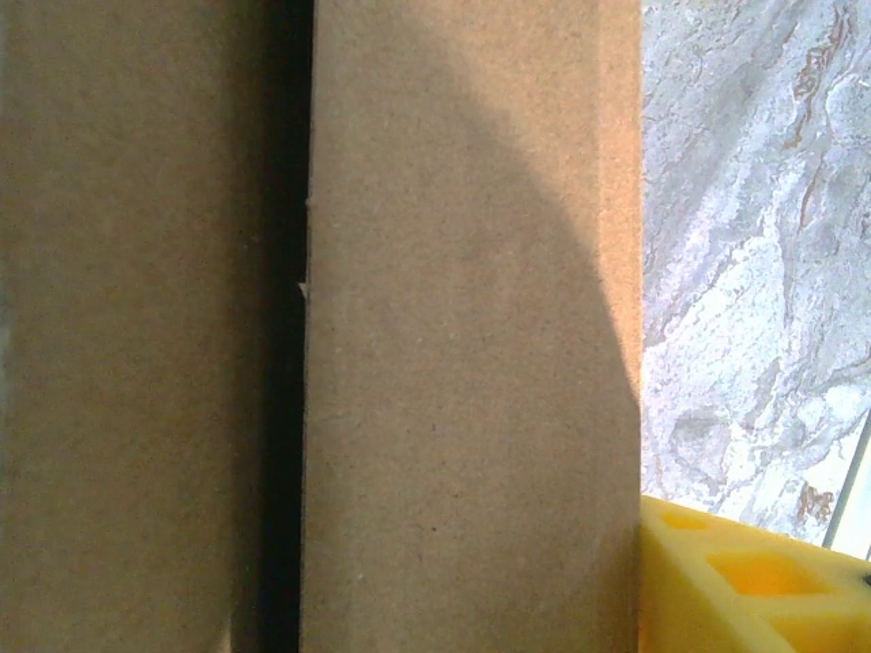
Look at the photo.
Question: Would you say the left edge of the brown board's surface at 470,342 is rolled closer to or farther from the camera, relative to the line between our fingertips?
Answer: Closer.

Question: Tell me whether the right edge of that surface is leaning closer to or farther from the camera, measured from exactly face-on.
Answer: Farther.

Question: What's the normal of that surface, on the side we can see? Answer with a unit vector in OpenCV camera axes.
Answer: (0.19, 0.00, -0.98)

